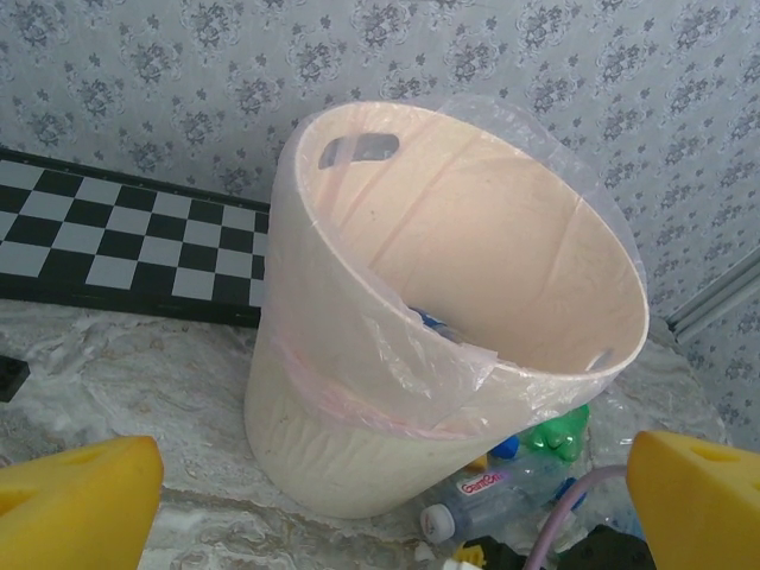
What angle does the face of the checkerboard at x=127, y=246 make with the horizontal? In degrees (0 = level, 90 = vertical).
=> 1°.
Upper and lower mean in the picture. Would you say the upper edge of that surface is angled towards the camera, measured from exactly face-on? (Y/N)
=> N
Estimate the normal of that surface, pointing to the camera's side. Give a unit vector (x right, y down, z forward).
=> [0.35, -0.64, -0.68]
